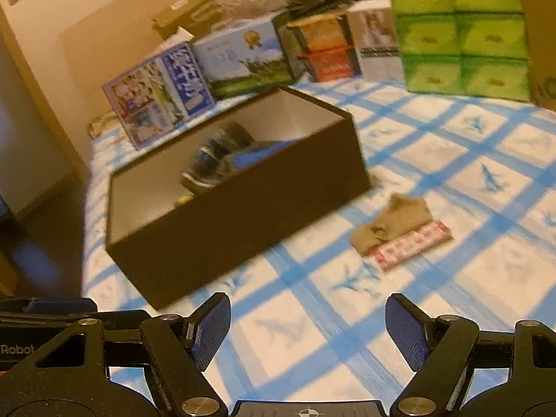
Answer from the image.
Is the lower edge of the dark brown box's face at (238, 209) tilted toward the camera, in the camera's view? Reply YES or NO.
NO

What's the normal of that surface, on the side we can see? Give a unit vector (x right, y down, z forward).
(0.37, 0.43, -0.82)

